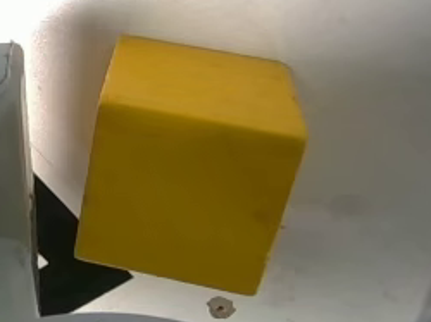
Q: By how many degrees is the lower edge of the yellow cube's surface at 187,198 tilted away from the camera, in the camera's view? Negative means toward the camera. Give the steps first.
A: Normal (right, down, forward): x=0.02, y=0.47, z=-0.88
Result: 31
